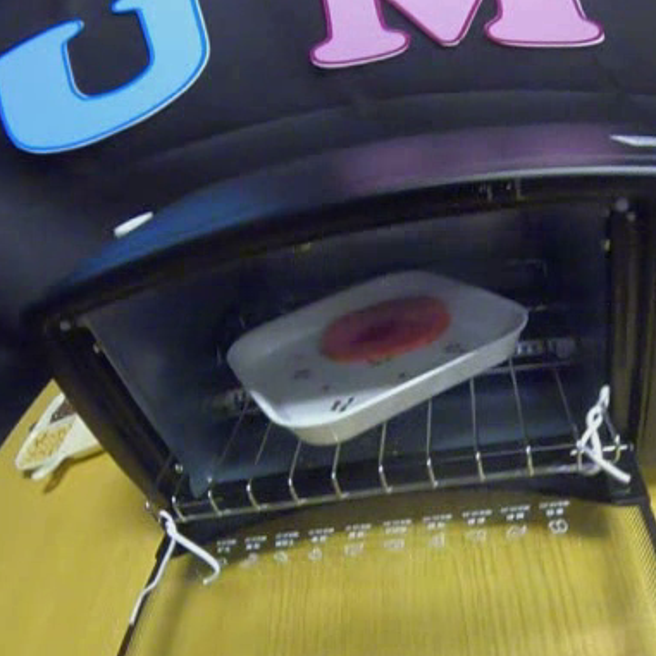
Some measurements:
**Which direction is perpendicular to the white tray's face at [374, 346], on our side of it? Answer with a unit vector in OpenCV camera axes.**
[-0.30, -0.84, -0.46]

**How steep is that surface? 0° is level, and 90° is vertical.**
1 deg

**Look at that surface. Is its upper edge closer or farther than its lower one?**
Farther

